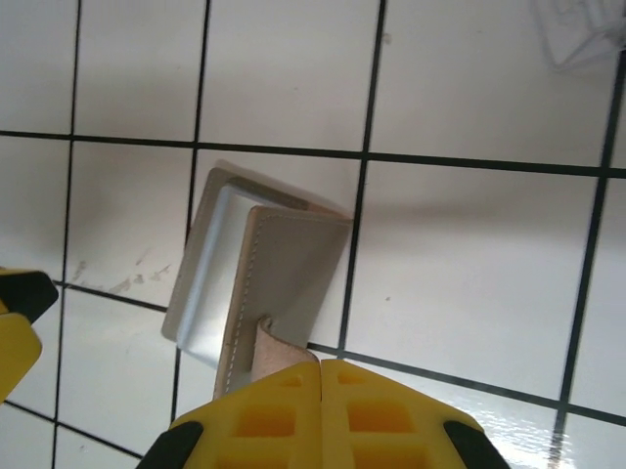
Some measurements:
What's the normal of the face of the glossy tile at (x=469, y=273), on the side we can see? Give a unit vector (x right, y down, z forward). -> x=-0.34, y=0.04, z=-0.94
